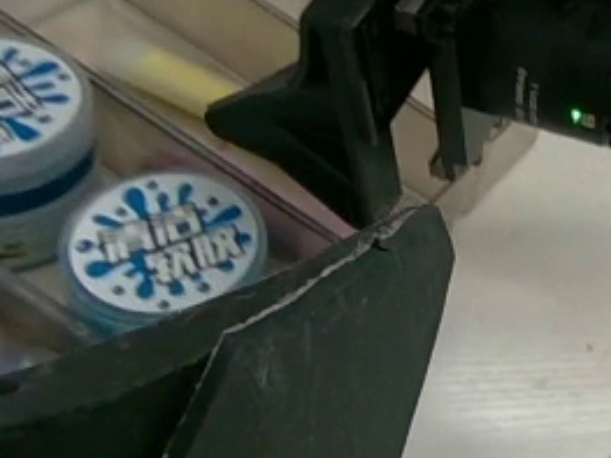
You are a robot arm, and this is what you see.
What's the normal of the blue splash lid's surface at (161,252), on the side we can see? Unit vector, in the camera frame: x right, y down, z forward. (0.04, -0.56, -0.83)
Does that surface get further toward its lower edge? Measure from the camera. No
